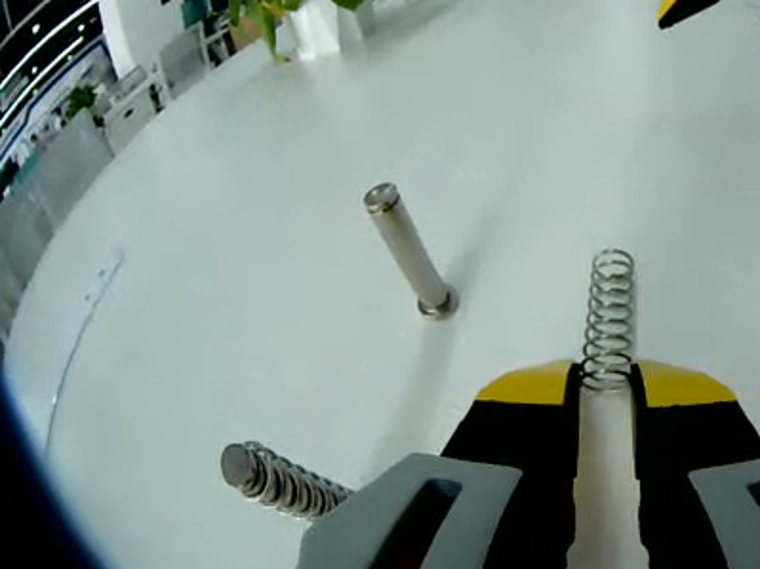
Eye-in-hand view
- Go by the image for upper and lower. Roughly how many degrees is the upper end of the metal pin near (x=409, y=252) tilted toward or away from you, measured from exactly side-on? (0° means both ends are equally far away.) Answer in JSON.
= {"direction": "toward", "degrees": 45}
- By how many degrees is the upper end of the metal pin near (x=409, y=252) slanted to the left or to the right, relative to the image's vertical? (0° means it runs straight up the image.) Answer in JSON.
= {"direction": "left", "degrees": 27}
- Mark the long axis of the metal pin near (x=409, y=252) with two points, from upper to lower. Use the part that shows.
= (x=377, y=185) and (x=445, y=317)
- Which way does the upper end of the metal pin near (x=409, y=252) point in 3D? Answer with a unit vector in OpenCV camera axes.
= [-0.40, -0.59, -0.70]
